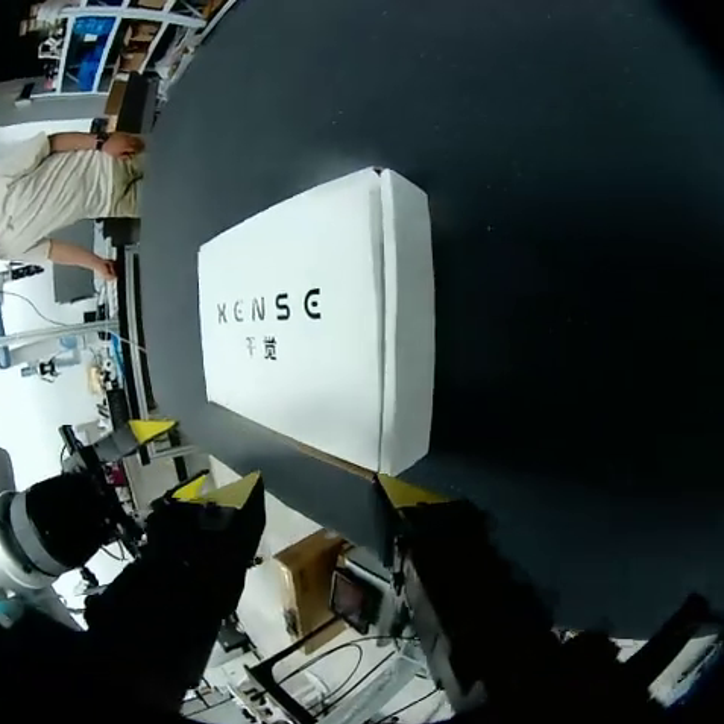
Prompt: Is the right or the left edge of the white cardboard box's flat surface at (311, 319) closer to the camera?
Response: Right.

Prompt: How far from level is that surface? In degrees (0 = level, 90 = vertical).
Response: 1 degree.

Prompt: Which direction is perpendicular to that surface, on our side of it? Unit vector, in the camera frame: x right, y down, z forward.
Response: (-0.65, 0.15, -0.75)

